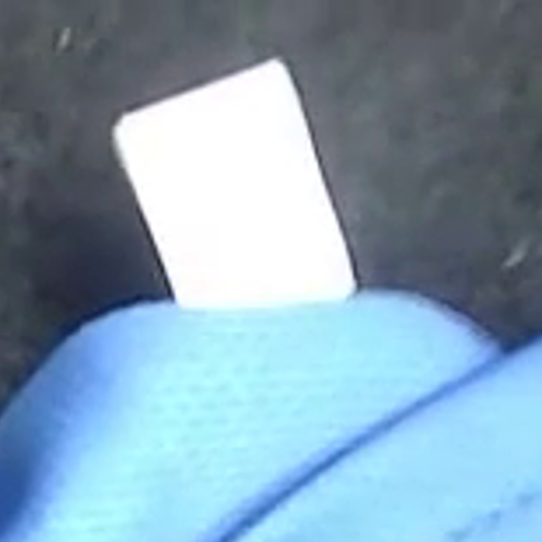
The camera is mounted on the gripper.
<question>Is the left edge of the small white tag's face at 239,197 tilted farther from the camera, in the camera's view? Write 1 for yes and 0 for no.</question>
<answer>0</answer>
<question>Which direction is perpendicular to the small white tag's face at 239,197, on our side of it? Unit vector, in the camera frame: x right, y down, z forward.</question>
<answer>x=0.22, y=0.01, z=-0.97</answer>
